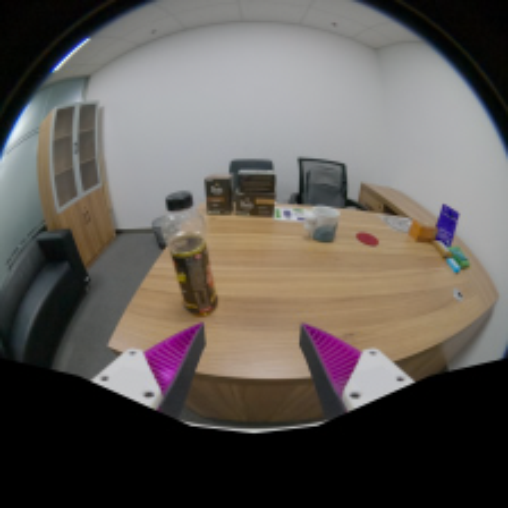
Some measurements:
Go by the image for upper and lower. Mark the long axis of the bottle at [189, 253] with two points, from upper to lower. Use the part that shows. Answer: [178, 192] and [205, 314]
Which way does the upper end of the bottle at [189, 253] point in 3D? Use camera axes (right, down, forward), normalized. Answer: [-0.03, -0.85, -0.52]
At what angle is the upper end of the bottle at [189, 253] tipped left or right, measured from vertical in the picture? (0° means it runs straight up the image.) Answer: 12° left.
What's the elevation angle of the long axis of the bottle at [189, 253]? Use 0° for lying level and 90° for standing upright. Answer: 86°.
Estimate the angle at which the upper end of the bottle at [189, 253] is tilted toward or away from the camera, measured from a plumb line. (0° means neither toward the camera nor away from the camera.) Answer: 3° away from the camera.
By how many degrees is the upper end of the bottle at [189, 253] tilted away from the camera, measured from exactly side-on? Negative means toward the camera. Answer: -32
